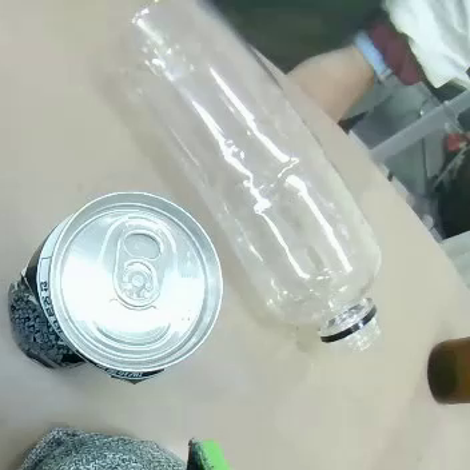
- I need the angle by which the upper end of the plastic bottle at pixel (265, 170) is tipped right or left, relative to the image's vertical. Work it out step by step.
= Ends: upper (154, 2); lower (350, 353)
Result: Left by 29 degrees.
